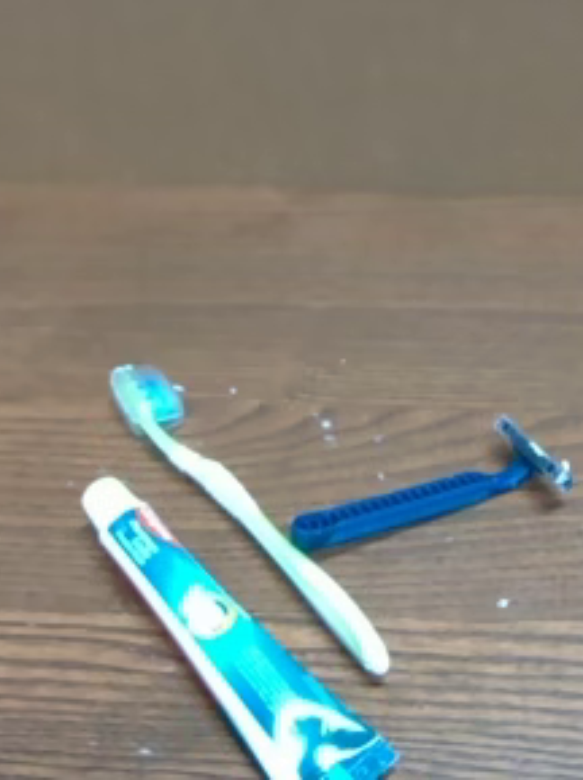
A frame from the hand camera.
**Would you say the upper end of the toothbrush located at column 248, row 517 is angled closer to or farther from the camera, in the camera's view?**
farther

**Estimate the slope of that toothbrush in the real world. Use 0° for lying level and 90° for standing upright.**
0°

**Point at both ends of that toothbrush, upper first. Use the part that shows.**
column 112, row 373 and column 391, row 666

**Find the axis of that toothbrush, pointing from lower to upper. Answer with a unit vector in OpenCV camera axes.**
(-0.58, -0.48, 0.66)

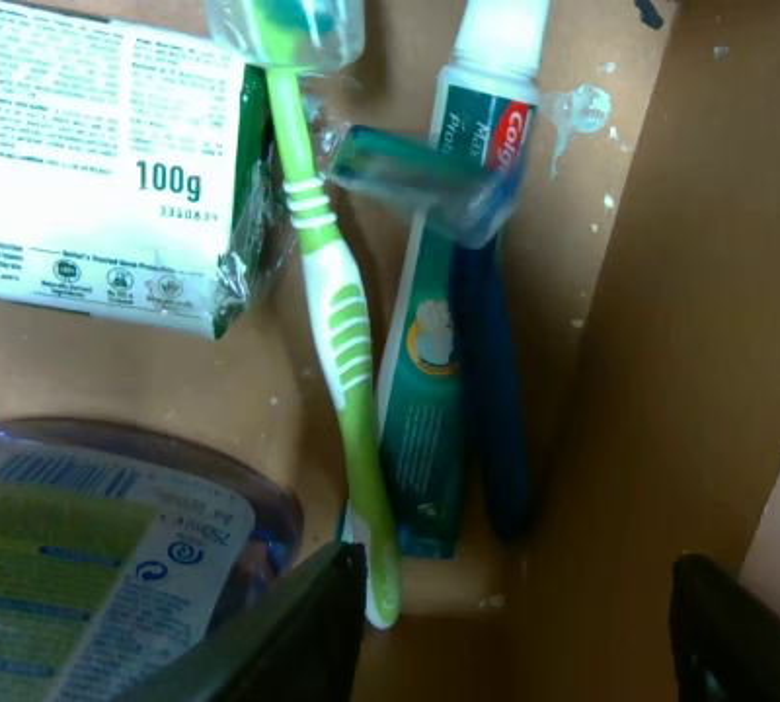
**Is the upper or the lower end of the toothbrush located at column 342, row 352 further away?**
lower

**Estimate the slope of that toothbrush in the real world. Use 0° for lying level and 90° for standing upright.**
0°

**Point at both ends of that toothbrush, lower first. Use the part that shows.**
column 397, row 624 and column 285, row 68

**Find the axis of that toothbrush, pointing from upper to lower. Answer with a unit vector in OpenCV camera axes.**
(0.15, 0.92, 0.35)

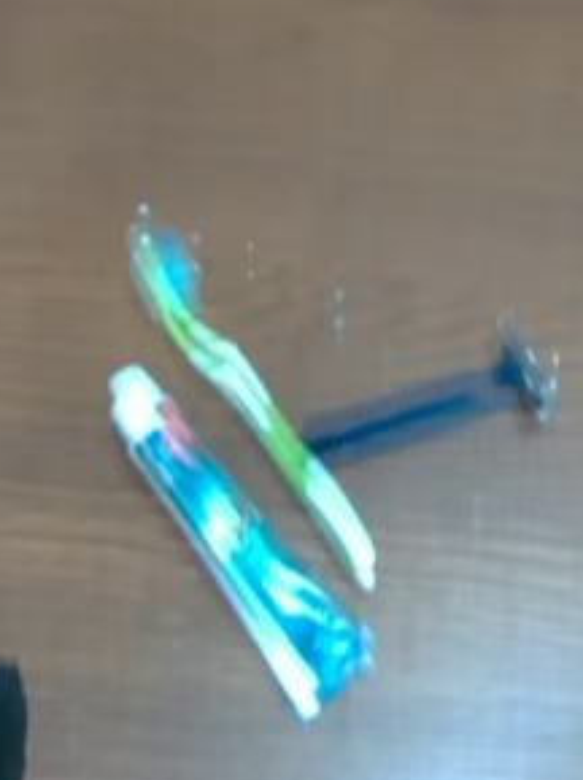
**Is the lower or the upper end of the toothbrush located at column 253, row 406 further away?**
upper

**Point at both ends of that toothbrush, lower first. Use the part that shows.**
column 382, row 581 and column 118, row 221

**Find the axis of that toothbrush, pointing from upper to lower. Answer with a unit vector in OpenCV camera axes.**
(0.53, 0.71, -0.46)

